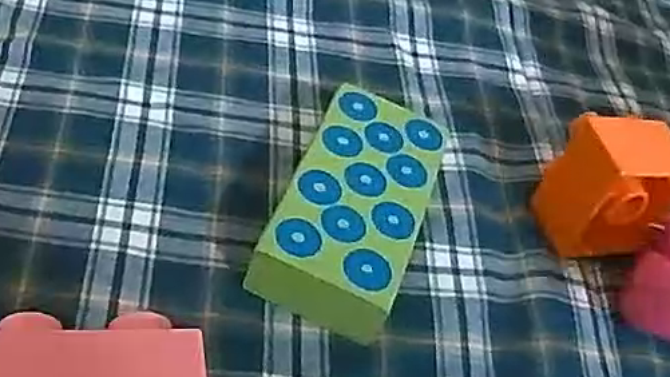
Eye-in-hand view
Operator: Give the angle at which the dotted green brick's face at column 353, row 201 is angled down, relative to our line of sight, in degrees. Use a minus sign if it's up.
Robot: -41
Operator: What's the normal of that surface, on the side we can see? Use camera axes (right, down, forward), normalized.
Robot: x=0.28, y=-0.64, z=-0.71
